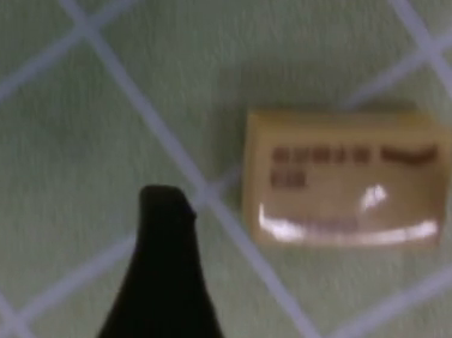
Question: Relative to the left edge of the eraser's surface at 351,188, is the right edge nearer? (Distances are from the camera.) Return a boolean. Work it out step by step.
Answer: Normal (right, down, forward): (0.08, 0.34, -0.94)
Result: false

